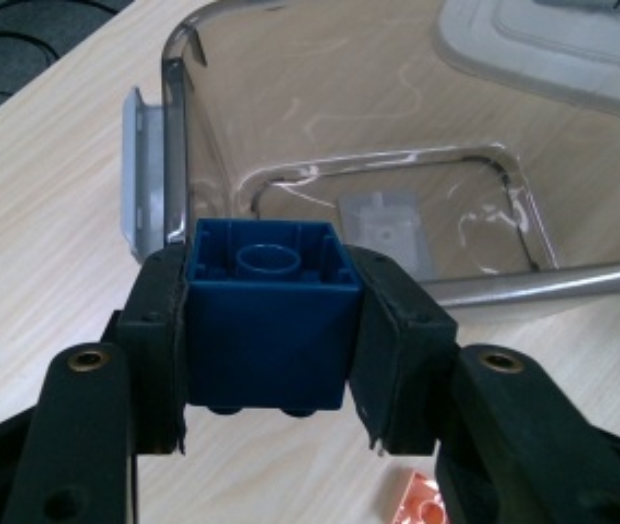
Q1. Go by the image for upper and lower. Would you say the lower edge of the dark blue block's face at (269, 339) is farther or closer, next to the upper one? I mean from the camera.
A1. Farther

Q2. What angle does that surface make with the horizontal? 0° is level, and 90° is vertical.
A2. 40 degrees

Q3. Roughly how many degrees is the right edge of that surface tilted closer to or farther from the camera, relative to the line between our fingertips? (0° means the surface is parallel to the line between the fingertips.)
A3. 0 degrees

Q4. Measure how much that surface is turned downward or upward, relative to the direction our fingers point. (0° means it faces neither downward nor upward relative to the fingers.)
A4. 0 degrees

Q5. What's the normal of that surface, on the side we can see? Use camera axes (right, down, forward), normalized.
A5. x=0.17, y=0.30, z=-0.94

